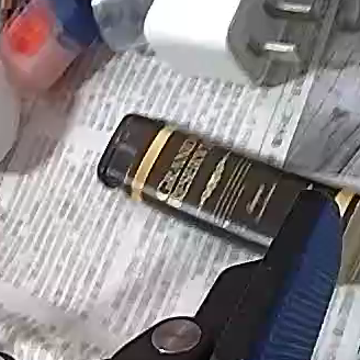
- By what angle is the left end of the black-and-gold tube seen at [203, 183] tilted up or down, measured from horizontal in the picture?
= up by 24 deg
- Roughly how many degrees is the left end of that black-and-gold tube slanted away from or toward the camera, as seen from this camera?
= away by 36 deg
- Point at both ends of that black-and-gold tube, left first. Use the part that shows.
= [107, 137] and [300, 224]
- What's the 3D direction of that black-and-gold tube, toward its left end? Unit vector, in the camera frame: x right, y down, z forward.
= x=-0.73, y=-0.32, z=0.61
